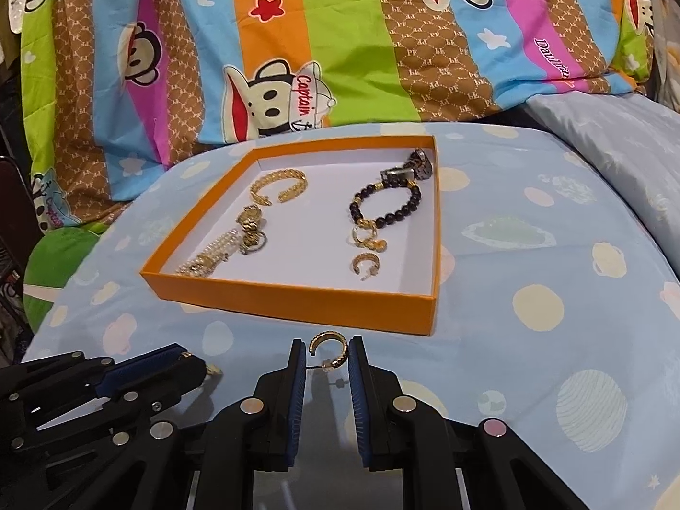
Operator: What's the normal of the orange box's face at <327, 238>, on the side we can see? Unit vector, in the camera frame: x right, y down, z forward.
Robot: x=-0.18, y=-0.71, z=-0.68
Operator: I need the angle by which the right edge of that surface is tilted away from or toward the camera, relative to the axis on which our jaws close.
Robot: 12° toward.
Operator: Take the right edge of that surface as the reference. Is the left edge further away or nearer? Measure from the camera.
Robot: Further away.
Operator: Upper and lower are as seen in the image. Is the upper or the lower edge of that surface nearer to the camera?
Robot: Lower.
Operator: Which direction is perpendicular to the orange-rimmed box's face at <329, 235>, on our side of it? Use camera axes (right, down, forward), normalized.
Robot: x=-0.18, y=-0.72, z=-0.67
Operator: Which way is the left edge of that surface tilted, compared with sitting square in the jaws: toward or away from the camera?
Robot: Away.
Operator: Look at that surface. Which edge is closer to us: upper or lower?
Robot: Lower.
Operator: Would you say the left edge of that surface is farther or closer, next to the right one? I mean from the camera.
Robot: Farther.
